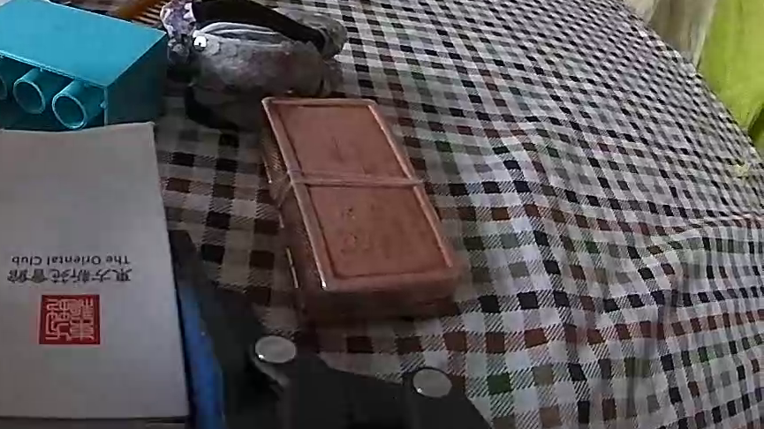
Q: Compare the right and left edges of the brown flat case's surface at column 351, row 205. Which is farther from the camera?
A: right
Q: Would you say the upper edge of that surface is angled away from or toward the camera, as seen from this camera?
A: away
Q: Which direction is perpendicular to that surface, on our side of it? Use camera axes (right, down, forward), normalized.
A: (0.35, -0.67, -0.66)
